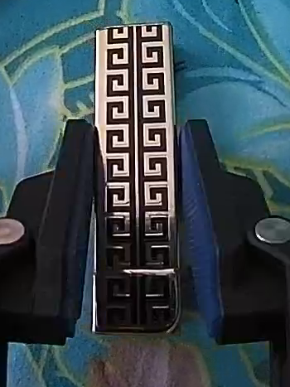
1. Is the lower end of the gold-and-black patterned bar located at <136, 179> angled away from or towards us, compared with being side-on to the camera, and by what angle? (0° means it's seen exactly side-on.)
8 degrees towards.
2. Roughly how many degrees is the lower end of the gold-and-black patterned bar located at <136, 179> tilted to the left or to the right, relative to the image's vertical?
1 degree right.
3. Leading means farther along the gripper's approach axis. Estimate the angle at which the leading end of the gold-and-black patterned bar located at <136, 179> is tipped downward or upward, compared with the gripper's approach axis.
48 degrees up.
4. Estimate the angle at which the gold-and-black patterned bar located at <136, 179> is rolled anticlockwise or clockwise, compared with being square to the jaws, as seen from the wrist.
1 degree anticlockwise.
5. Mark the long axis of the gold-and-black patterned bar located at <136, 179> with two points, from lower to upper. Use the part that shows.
<139, 333> and <133, 24>
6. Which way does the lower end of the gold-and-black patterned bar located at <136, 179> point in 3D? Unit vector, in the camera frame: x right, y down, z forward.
[0.03, 0.99, -0.10]
